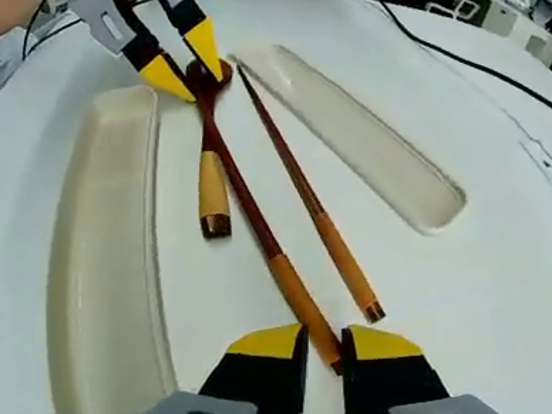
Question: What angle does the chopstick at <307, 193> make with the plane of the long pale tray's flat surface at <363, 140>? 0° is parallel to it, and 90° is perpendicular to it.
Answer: 1 degree

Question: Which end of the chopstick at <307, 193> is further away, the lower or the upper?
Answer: Upper

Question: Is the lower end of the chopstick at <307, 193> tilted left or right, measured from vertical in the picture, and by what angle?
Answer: 29 degrees right

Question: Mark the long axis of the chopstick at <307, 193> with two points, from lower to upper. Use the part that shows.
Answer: <379, 320> and <237, 65>

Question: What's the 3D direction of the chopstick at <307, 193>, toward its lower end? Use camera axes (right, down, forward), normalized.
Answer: x=0.36, y=0.76, z=-0.54

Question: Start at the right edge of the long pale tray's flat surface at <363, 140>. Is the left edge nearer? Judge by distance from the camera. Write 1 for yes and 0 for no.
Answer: 1

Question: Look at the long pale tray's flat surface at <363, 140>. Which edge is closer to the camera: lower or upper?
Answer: Lower

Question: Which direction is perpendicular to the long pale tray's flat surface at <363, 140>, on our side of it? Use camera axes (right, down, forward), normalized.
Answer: x=0.08, y=-0.58, z=-0.81

